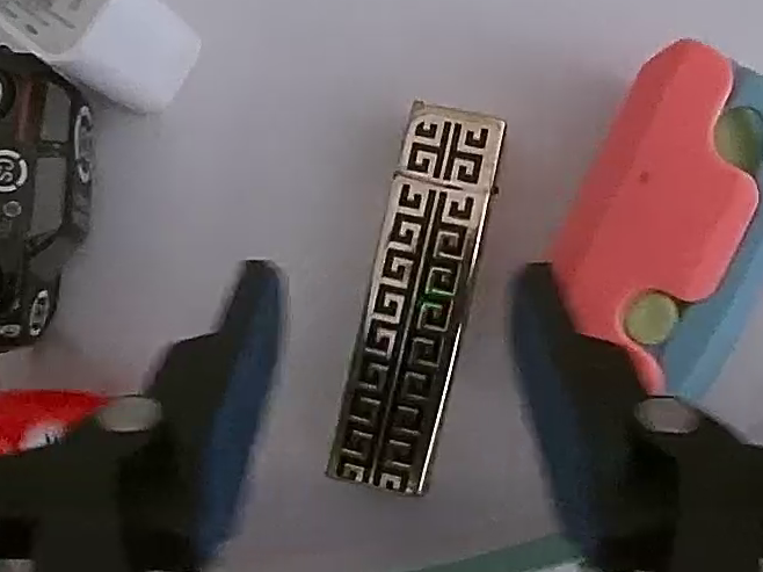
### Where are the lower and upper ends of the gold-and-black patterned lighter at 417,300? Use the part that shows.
370,488 and 459,109

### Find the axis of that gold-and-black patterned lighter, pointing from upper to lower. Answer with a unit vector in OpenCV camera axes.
[-0.22, 0.97, 0.09]

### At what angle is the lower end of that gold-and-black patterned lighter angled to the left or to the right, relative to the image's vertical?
left by 13 deg

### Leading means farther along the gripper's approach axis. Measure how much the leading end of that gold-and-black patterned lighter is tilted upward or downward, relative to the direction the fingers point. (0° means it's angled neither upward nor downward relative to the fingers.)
up by 65 deg

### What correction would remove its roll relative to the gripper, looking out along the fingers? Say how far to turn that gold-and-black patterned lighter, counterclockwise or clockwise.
turn it CCW by 14 deg

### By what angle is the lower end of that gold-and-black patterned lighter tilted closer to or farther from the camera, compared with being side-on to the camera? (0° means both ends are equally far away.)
farther by 6 deg

